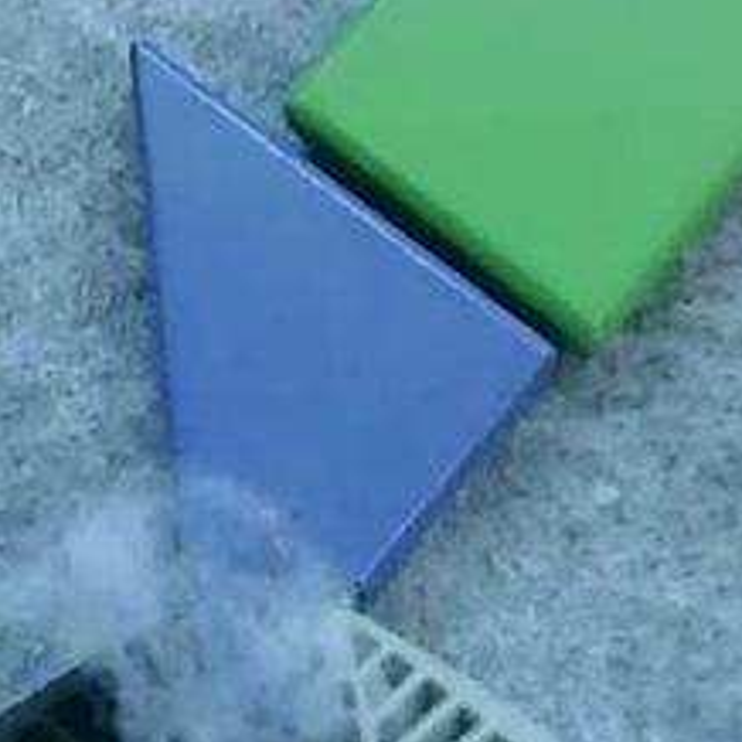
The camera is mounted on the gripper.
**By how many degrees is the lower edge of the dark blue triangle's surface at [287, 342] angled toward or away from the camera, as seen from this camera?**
toward the camera by 11 degrees

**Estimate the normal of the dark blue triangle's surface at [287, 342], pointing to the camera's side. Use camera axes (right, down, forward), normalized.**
x=0.03, y=-0.18, z=-0.98

